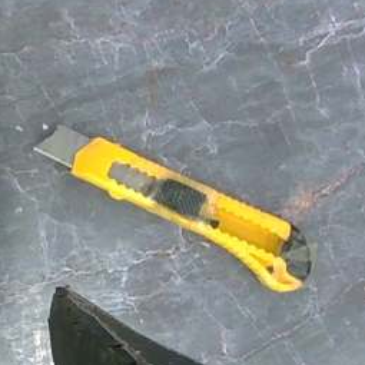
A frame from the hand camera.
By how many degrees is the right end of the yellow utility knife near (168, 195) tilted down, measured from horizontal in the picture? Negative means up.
26
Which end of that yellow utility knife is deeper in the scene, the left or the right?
Right.
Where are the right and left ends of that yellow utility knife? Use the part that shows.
(313, 268) and (42, 133)
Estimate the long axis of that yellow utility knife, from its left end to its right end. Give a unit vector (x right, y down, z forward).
[0.84, 0.46, 0.27]
